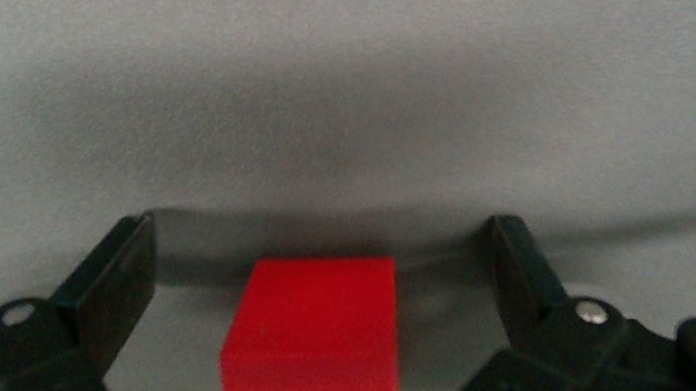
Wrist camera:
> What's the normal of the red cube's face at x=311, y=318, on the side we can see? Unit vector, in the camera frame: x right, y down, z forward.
x=-0.04, y=-0.88, z=-0.47
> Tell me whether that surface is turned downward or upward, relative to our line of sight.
Upward.
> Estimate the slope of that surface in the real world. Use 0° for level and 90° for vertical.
86 degrees.
